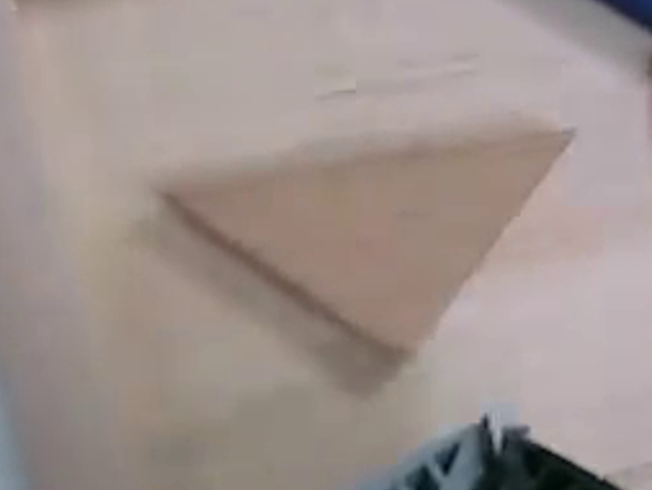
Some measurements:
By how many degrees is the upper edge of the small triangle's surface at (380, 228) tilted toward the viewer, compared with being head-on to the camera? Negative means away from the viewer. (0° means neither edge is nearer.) -5
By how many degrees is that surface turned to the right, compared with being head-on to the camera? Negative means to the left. -3
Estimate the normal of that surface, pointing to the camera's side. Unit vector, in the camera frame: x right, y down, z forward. x=-0.10, y=-0.07, z=-0.99
